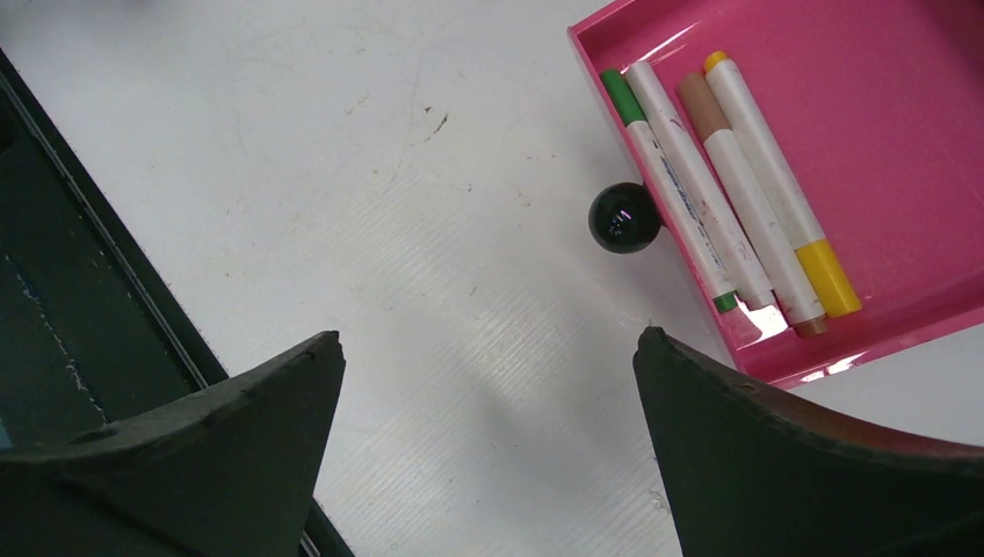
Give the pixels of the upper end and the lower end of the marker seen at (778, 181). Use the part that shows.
(711, 54) and (846, 313)

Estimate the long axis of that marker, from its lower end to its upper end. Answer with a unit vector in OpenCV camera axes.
x=-0.32, y=-0.92, z=0.24

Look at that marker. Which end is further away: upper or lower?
Upper

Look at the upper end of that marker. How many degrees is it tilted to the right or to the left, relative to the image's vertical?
Left by 27 deg

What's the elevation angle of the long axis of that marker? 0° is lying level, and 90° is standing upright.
0 deg

